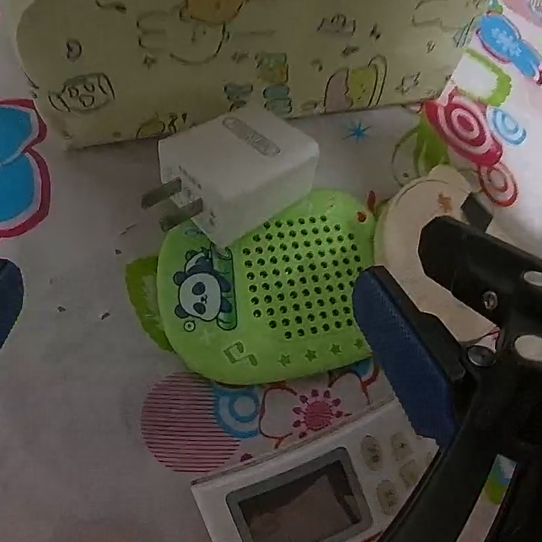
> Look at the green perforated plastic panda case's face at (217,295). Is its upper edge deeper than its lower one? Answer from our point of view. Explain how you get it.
Normal (right, down, forward): x=0.20, y=-0.32, z=-0.93
Result: Yep
